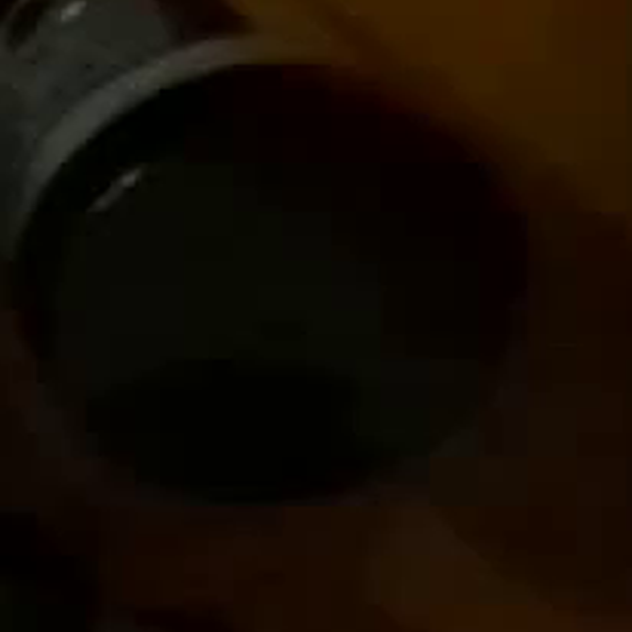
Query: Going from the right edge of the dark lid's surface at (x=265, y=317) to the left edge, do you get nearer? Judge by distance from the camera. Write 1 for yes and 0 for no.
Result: 1
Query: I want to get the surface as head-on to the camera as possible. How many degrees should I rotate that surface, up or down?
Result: Turn it up by 27°.
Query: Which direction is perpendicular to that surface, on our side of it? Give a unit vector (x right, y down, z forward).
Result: x=0.31, y=0.43, z=-0.85
